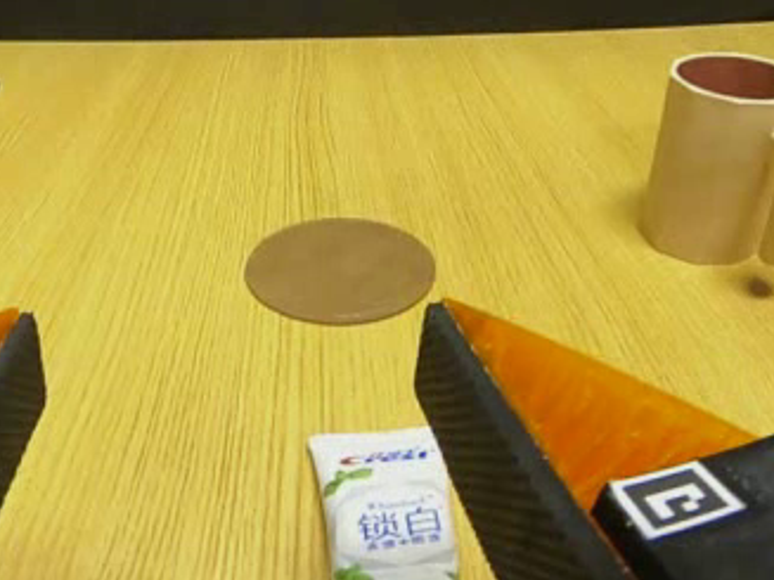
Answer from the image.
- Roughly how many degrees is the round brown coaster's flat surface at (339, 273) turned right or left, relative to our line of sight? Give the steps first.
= Normal (right, down, forward): x=0.03, y=-0.76, z=-0.65
Result: 0°
